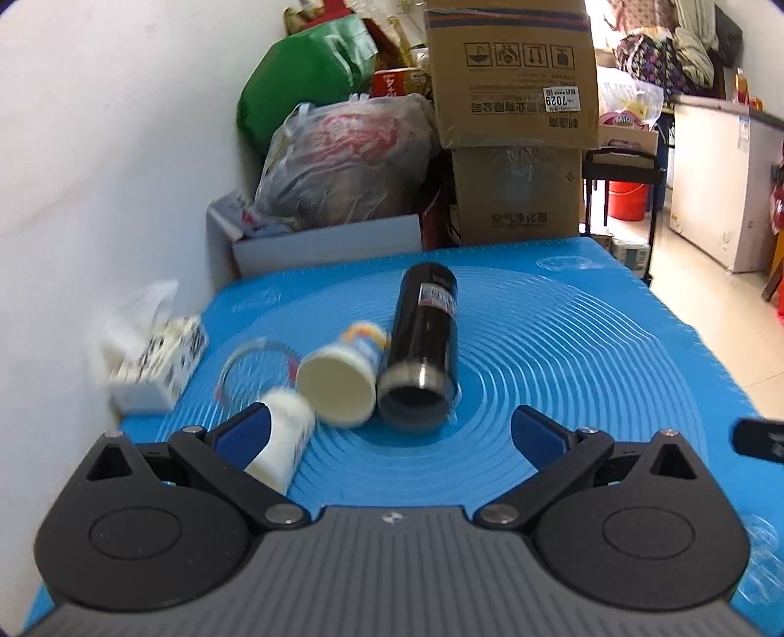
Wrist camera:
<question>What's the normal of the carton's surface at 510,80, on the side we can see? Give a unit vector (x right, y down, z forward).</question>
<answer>x=-0.12, y=0.55, z=-0.83</answer>
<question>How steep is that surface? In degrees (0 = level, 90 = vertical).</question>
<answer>89°</answer>
